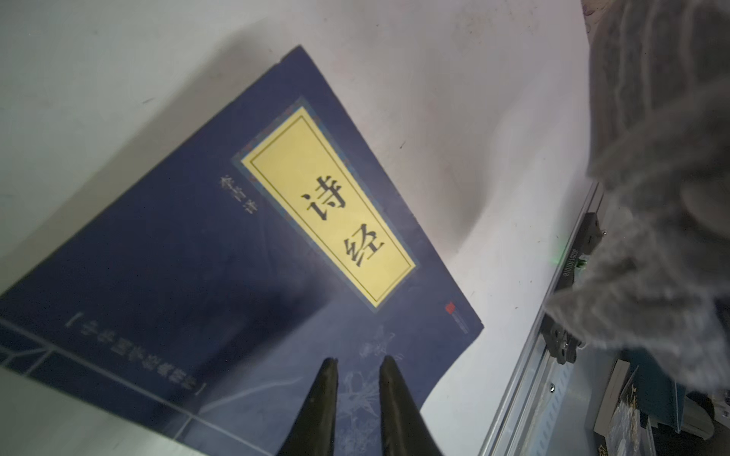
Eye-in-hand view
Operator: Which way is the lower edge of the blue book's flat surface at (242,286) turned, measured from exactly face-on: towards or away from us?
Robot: Away from us
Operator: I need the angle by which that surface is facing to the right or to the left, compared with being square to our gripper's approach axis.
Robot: To the right by 25 degrees
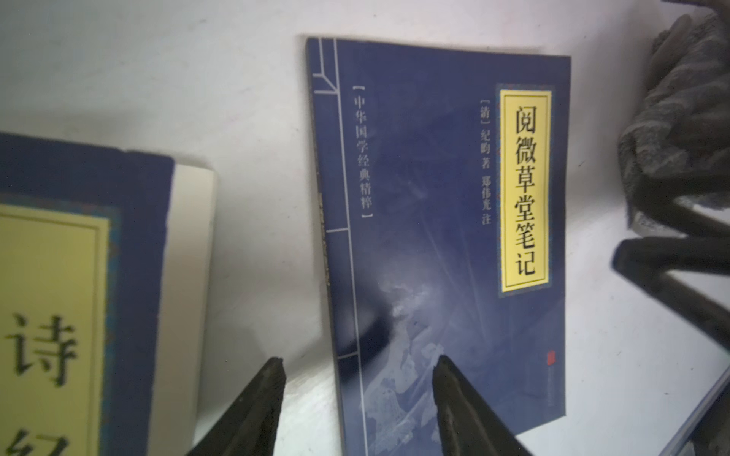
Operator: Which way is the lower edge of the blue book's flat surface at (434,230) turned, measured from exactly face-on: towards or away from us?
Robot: Away from us
